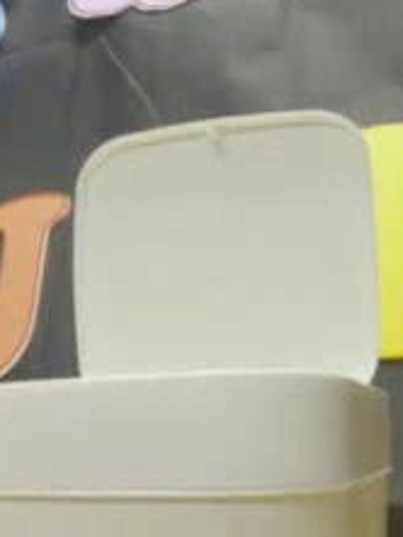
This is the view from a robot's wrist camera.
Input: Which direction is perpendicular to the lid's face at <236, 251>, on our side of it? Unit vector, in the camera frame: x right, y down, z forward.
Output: (-0.33, -0.13, -0.93)
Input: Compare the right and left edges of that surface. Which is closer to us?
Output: the right edge
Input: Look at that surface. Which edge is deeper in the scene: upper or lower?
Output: the upper edge
